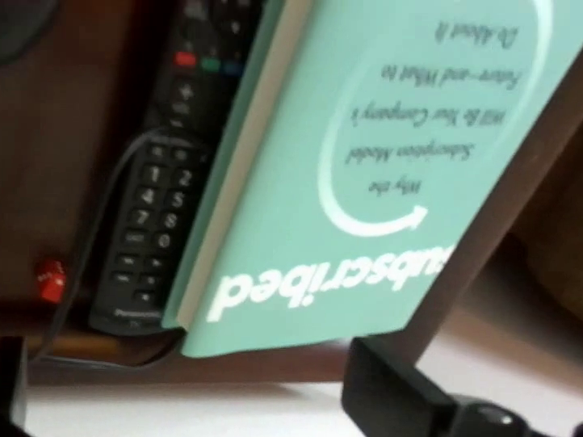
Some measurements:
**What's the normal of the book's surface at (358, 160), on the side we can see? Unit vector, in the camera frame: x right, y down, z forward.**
x=0.58, y=0.49, z=-0.65

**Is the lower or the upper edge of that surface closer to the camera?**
Upper.

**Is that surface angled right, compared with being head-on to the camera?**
Yes.

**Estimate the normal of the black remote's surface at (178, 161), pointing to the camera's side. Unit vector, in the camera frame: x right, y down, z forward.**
x=0.45, y=0.49, z=-0.75

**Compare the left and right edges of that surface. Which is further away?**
Right.

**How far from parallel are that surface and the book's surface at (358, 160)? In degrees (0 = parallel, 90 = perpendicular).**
10 degrees.

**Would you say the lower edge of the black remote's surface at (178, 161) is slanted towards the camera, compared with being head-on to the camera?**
No.

